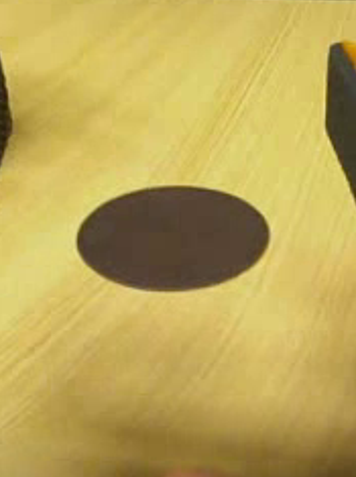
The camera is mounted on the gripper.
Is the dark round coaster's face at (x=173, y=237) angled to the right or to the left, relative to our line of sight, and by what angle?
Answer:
7 deg to the left
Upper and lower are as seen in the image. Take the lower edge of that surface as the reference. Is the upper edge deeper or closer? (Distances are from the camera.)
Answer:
deeper
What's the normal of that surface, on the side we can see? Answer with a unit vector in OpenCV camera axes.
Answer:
x=-0.09, y=-0.60, z=-0.79
